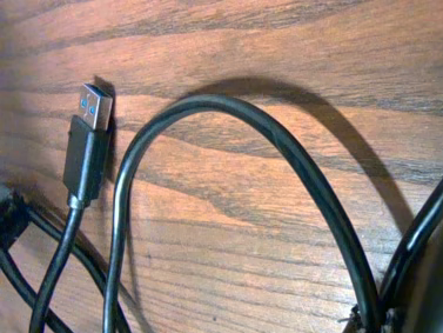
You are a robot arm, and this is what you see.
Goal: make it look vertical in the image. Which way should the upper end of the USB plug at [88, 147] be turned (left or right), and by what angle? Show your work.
Ends: upper [96, 86]; lower [80, 208]
Result: Turn it left by 7°
